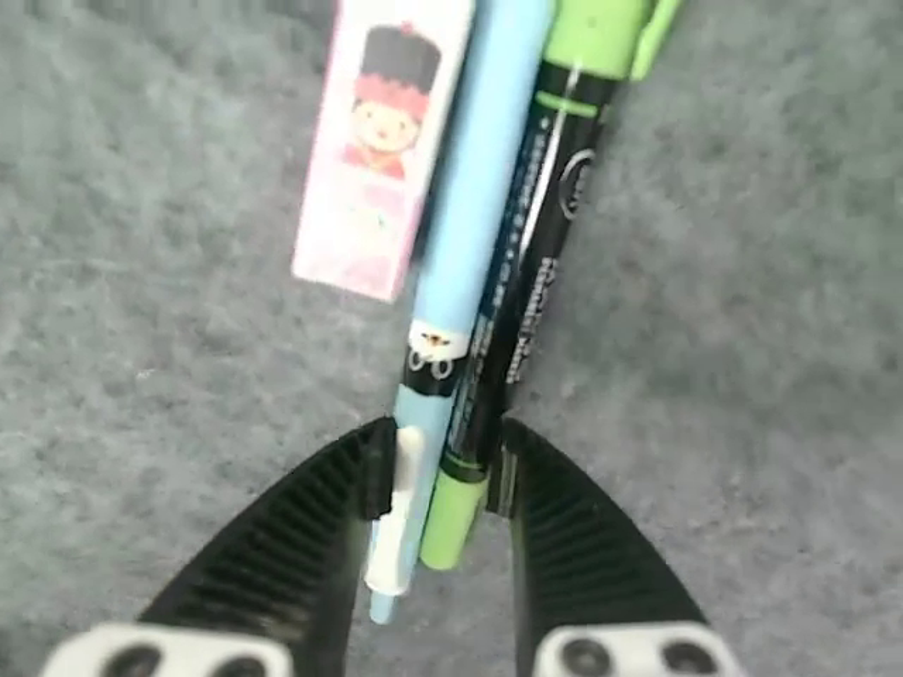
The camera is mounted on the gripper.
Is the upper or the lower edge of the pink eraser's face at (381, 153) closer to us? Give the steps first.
Normal (right, down, forward): [-0.02, 0.47, -0.88]
Result: upper
